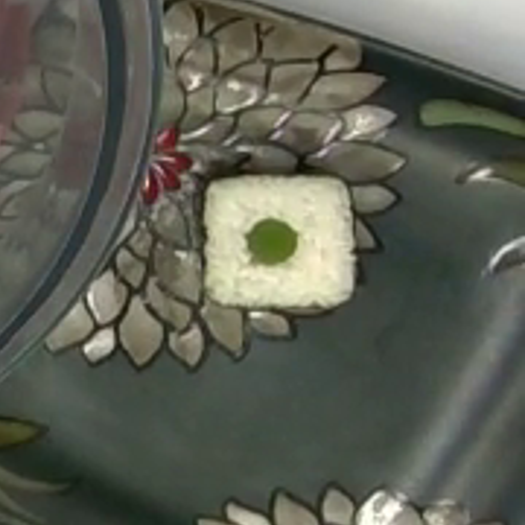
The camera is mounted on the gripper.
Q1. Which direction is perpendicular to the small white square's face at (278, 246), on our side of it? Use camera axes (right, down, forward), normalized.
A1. (0.10, 0.13, -0.99)

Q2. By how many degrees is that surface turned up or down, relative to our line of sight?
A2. 7° down

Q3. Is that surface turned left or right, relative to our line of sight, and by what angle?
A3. 6° right

